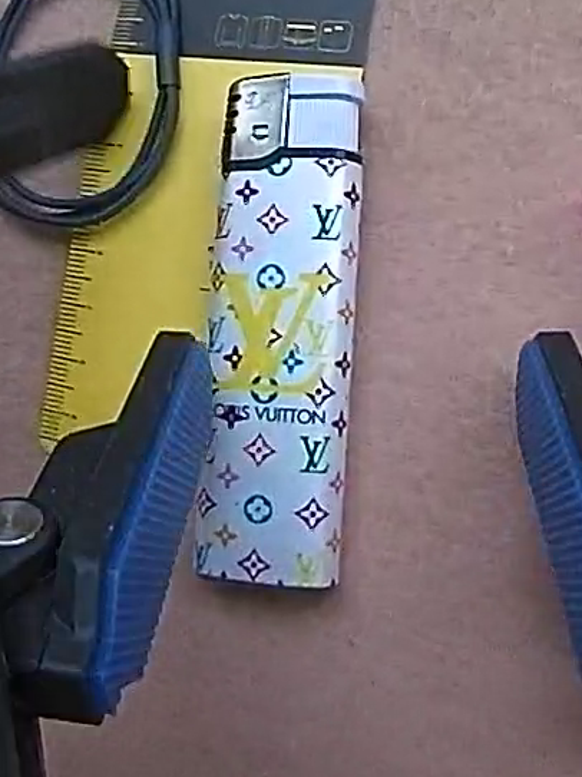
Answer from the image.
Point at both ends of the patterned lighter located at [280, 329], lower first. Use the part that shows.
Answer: [273, 587] and [291, 70]
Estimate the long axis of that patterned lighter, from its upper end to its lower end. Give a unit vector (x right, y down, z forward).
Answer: x=-0.03, y=1.00, z=0.03
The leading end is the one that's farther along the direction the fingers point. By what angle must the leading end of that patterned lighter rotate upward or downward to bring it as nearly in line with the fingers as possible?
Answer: turn it down by 60 degrees
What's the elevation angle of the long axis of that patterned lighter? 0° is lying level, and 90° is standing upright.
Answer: 4 degrees
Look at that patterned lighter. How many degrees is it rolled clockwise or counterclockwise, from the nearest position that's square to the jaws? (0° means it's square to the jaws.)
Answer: CW by 2 degrees
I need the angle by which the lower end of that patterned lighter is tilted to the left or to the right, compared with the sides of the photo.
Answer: left by 2 degrees
